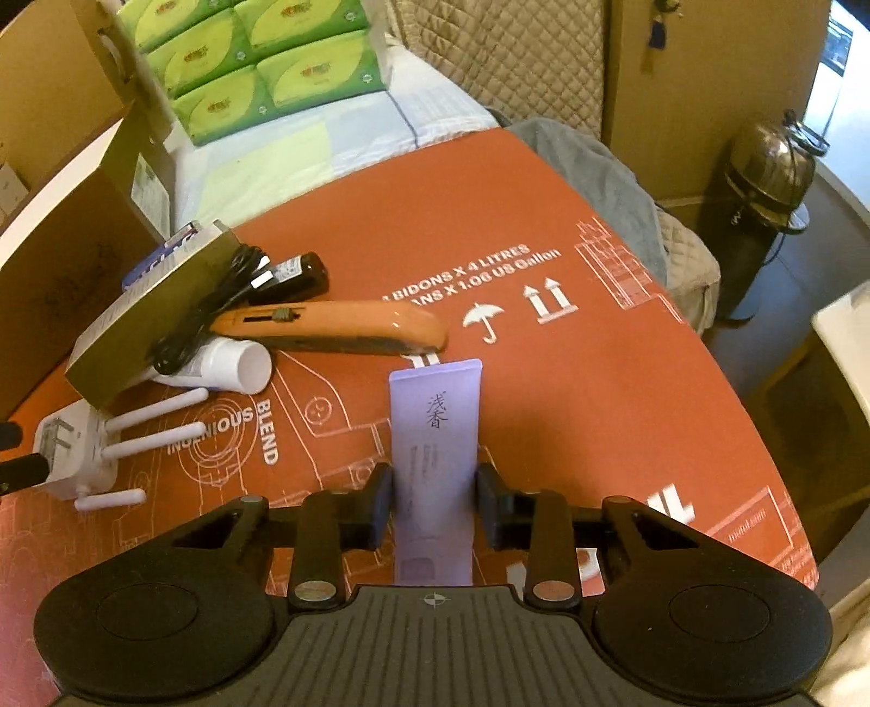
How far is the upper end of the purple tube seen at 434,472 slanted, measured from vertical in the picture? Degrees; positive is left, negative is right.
-3

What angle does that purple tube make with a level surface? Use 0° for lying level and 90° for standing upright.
18 deg

